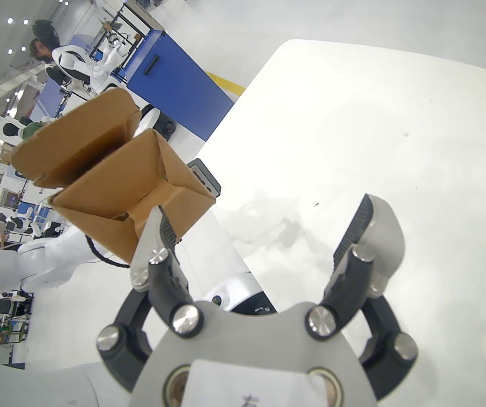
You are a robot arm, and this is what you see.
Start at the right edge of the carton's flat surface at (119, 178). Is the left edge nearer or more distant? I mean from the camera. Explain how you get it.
Normal (right, down, forward): [0.72, 0.37, -0.58]
Result: Nearer
